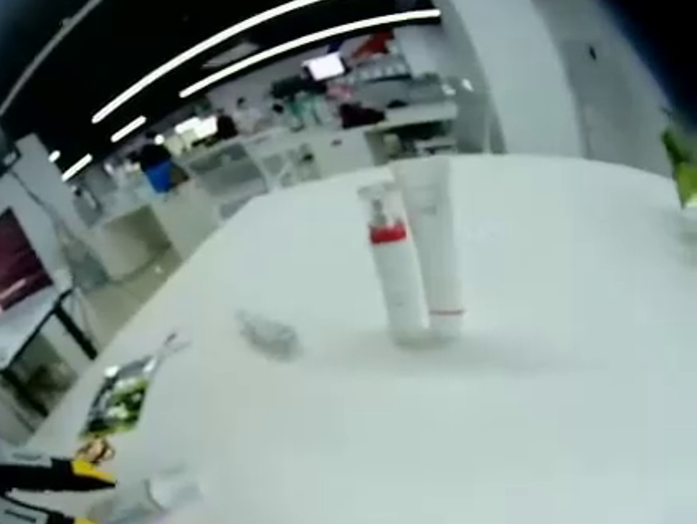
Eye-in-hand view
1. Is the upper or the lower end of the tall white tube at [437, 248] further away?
The lower end.
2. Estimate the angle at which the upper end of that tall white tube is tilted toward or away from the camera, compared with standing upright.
Away from the camera by 1°.
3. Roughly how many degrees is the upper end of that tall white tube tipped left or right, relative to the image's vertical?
Left by 10°.
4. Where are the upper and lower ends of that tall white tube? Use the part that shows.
[414, 159] and [447, 339]
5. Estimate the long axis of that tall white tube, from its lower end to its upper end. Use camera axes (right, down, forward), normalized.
[-0.26, -0.87, -0.42]
